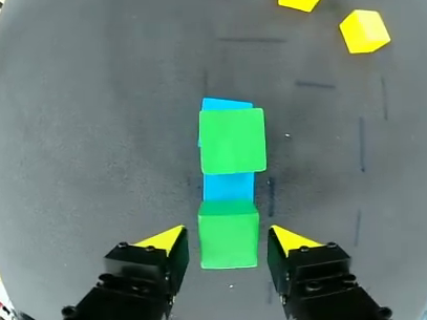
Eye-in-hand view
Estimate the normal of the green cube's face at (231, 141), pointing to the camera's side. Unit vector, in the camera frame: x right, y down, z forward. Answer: x=-0.03, y=0.07, z=-1.00
